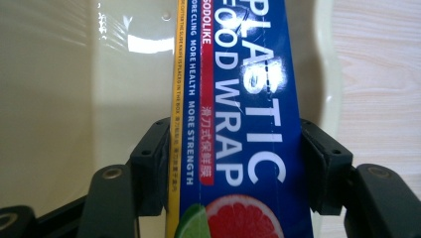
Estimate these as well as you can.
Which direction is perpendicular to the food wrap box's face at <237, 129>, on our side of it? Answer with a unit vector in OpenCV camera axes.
x=0.08, y=-0.24, z=-0.97
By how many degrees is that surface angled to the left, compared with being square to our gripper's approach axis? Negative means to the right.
-6
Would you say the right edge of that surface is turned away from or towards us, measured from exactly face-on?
Away
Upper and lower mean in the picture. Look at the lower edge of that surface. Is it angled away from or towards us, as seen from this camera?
Towards
